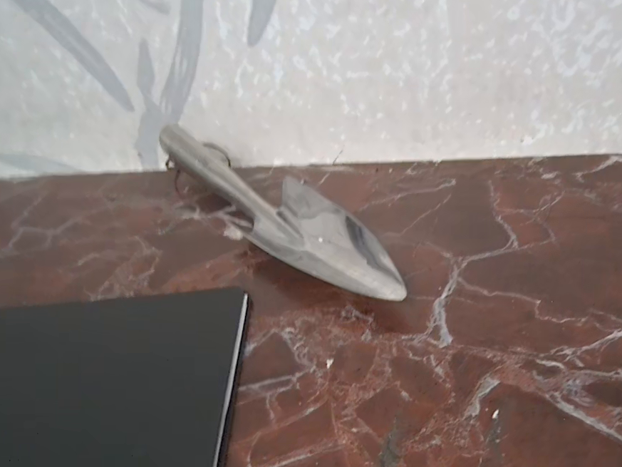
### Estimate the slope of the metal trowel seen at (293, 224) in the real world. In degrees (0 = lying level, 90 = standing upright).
1 degree

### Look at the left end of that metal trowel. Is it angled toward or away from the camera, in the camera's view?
away

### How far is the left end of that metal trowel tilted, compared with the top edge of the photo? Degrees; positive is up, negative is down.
32

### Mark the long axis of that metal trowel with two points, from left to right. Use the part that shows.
(157, 139) and (406, 294)

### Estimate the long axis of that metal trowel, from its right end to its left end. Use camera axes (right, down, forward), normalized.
x=-0.60, y=-0.34, z=0.72

